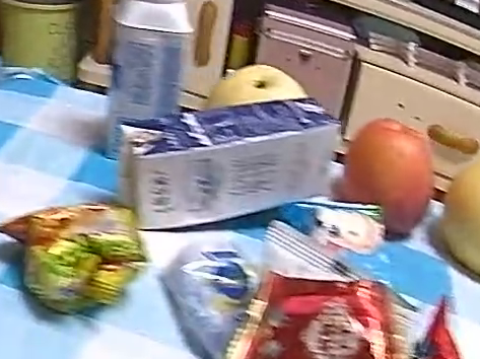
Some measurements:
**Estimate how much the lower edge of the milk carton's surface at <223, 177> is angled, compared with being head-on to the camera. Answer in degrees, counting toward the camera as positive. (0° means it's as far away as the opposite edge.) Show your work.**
Normal (right, down, forward): (0.36, 0.59, -0.72)
Result: -39

